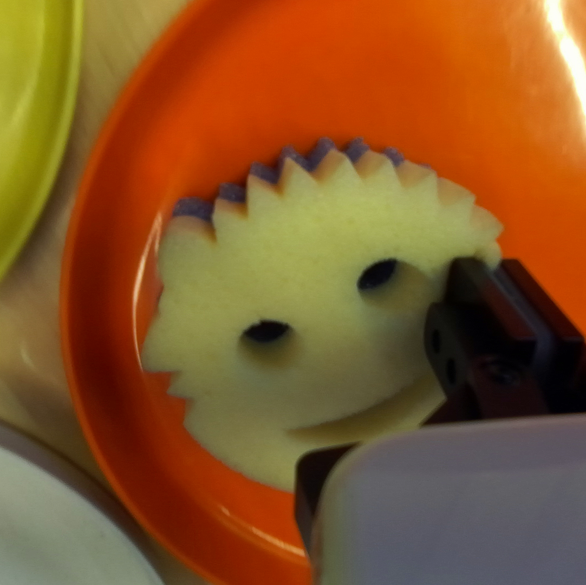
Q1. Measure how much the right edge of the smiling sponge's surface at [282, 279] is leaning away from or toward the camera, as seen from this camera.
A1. 5 degrees away.

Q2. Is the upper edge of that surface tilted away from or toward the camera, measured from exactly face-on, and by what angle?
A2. 26 degrees toward.

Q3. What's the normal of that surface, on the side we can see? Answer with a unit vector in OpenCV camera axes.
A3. x=0.09, y=0.46, z=-0.88

